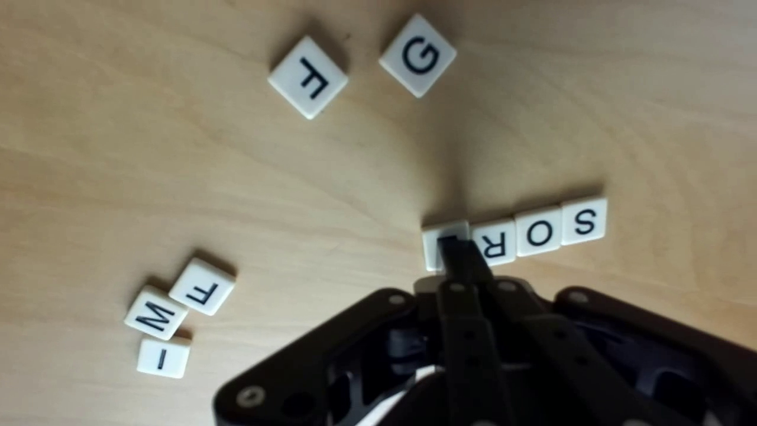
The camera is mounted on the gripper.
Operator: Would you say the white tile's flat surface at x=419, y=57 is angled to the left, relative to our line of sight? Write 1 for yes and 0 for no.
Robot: 0
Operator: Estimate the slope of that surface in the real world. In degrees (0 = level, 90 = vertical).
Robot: 1 degree.
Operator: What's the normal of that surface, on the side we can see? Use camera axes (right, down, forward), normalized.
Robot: x=0.10, y=0.42, z=-0.90
